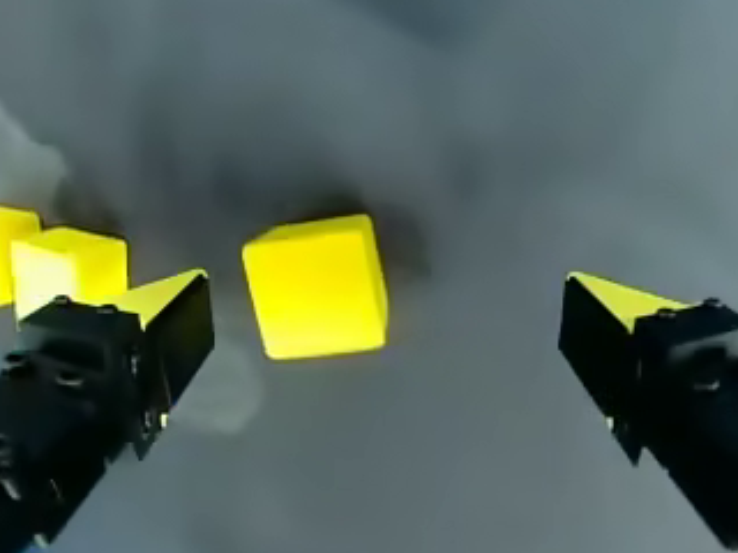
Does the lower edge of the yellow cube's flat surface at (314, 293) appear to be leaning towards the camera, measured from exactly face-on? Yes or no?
No.
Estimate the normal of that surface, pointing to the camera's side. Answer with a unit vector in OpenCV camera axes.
x=-0.04, y=0.25, z=-0.97
